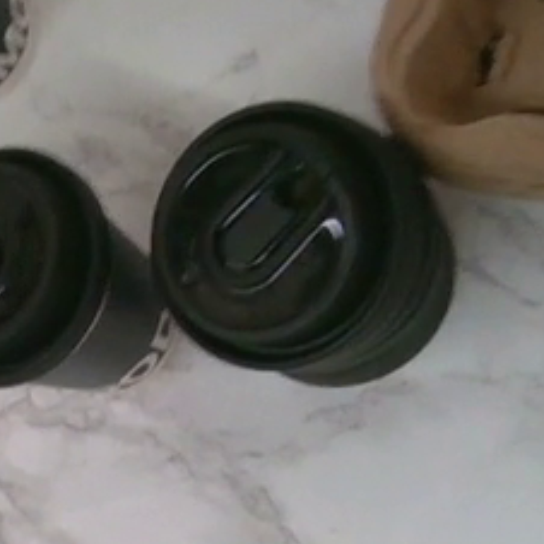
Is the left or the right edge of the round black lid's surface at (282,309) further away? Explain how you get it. Normal (right, down, forward): [-0.42, -0.04, -0.91]
Result: The left edge
